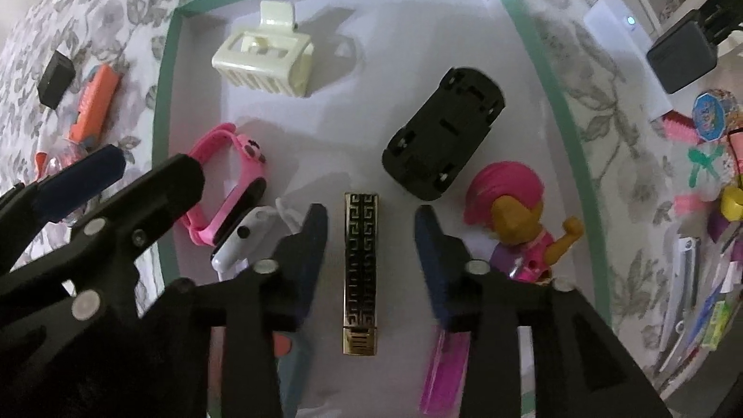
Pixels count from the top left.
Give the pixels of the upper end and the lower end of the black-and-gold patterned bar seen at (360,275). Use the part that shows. (361,192) and (360,356)
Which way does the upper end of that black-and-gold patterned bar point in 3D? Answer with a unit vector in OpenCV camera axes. (0.01, -1.00, 0.05)
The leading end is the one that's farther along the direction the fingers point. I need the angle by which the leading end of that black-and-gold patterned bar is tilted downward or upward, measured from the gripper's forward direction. 58 degrees up
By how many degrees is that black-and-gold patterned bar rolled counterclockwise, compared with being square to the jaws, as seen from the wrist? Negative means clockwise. 0
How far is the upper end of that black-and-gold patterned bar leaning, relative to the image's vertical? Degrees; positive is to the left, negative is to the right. 0
